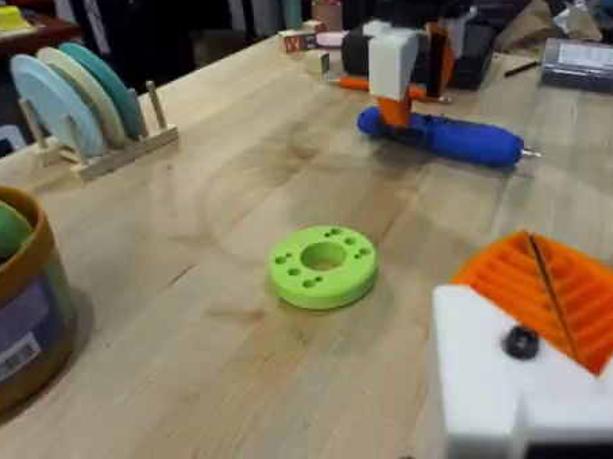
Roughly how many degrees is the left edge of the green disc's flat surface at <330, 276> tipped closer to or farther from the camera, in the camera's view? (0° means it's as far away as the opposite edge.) Farther by 6 degrees.
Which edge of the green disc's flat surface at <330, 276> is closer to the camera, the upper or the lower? Lower.
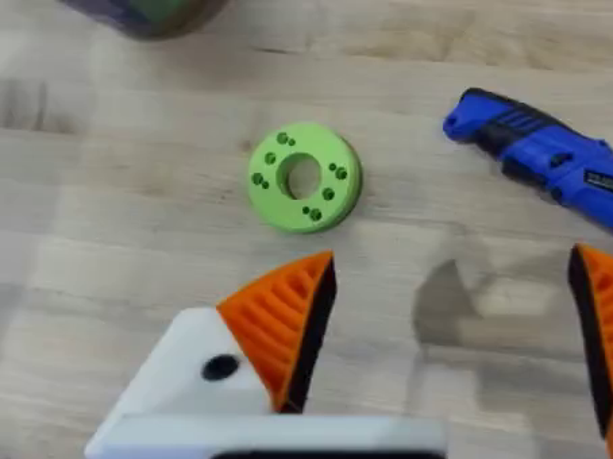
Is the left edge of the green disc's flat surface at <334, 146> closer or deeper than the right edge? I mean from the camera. Deeper.
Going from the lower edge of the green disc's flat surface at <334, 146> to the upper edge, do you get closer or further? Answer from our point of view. Further.
